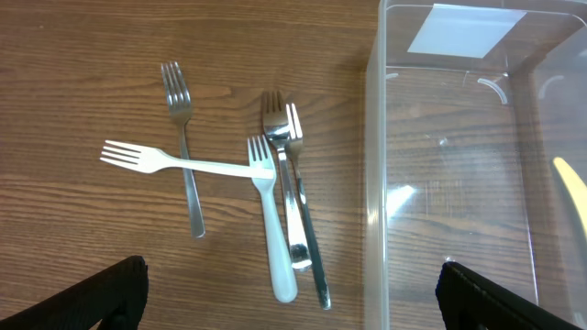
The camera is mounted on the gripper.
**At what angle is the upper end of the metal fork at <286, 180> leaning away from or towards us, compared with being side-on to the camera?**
away by 9°

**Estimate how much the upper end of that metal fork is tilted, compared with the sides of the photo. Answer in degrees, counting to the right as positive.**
-10

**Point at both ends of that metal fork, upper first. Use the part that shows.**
<270, 91> and <302, 271>

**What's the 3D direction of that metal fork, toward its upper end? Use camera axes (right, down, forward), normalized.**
[-0.18, -0.97, 0.19]

